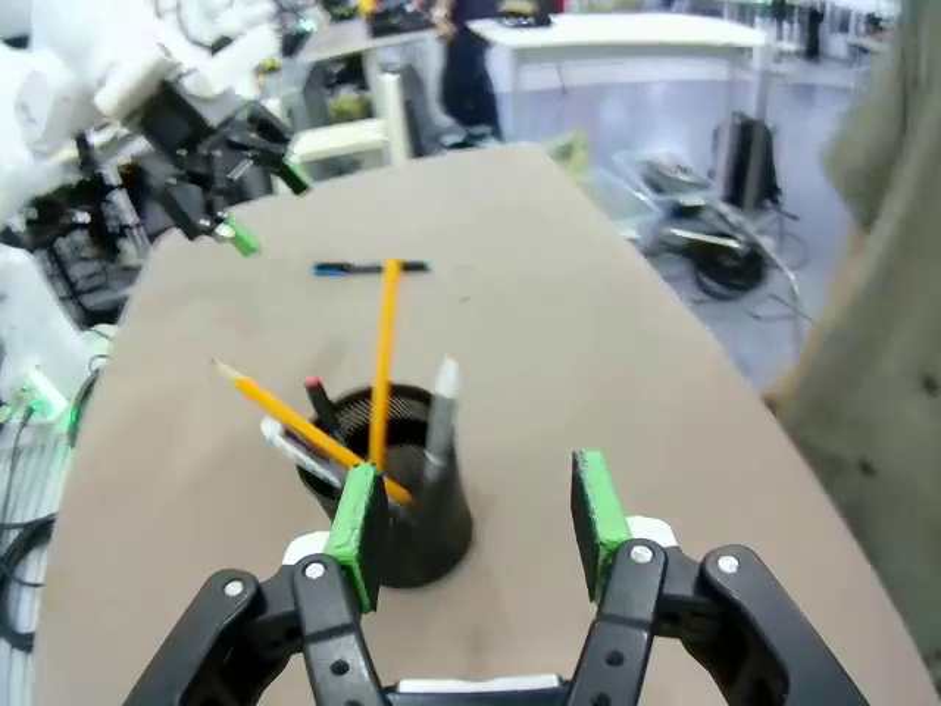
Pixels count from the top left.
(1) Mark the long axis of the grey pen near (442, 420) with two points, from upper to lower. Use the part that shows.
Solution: (451, 357) and (434, 482)
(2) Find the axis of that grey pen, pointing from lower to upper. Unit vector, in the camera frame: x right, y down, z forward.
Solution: (0.14, -0.96, -0.26)
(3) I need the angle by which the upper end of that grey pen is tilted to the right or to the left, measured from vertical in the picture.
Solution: to the right by 7°
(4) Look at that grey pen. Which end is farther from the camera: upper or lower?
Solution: the lower end
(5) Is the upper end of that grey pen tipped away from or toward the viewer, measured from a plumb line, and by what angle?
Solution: away from the viewer by 25°
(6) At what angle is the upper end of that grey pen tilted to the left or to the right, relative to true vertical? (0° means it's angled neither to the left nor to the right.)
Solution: to the right by 20°
